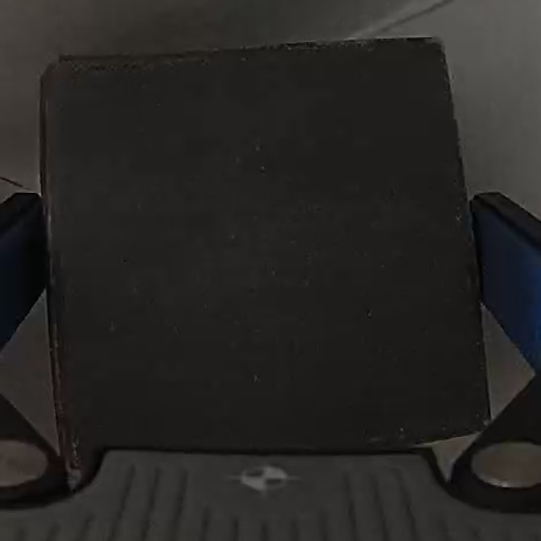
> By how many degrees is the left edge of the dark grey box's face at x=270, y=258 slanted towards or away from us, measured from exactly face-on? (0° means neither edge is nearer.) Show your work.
Normal (right, down, forward): x=0.00, y=-0.14, z=-0.99
Result: 0°
